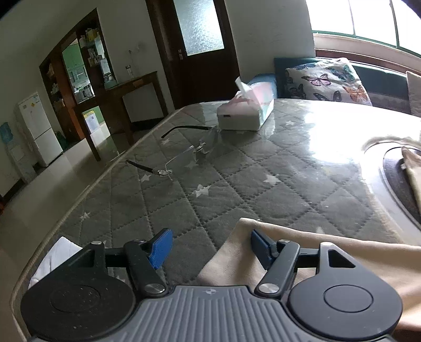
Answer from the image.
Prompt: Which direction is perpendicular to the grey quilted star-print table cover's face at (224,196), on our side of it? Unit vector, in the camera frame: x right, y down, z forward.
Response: x=-0.20, y=-0.81, z=-0.56

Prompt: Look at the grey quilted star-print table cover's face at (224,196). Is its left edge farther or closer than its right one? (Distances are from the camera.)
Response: farther

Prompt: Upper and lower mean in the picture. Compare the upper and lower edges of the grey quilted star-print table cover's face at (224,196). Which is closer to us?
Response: lower

